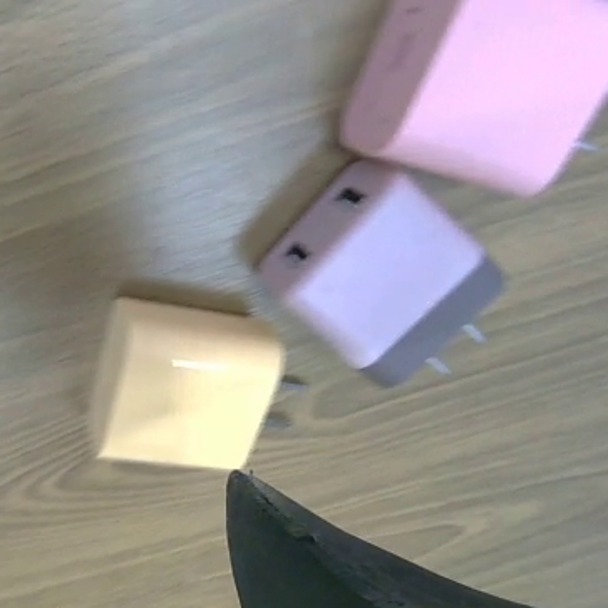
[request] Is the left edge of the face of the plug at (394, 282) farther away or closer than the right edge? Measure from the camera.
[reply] closer
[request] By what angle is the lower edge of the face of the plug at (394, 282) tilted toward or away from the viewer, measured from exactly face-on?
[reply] away by 22 degrees
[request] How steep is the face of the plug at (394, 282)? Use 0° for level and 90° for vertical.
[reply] 4 degrees
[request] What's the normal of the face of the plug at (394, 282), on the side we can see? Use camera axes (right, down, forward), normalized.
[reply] (0.34, 0.36, -0.87)
